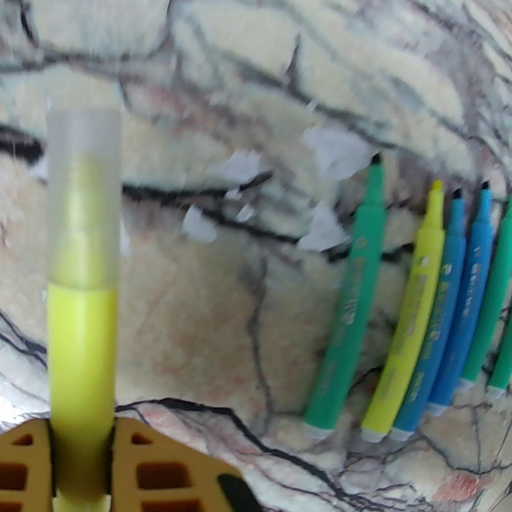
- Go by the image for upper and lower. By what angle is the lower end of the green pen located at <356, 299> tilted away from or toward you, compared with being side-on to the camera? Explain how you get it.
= Ends: lower <311, 437>; upper <376, 154>
Axis, upper to lower (right, down, forward): x=-0.22, y=0.97, z=-0.12
Result: Toward by 4 degrees
